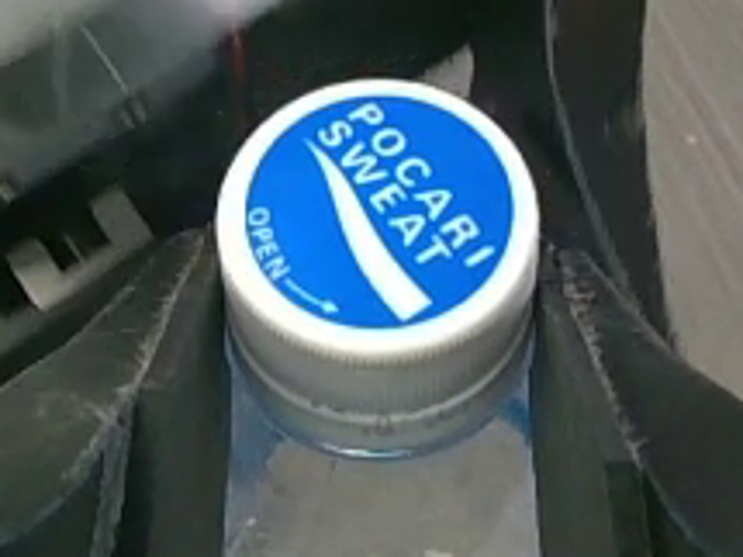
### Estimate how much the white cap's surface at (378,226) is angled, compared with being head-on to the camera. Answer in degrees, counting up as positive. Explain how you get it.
Normal (right, down, forward): (0.02, -0.44, -0.90)
Result: 29

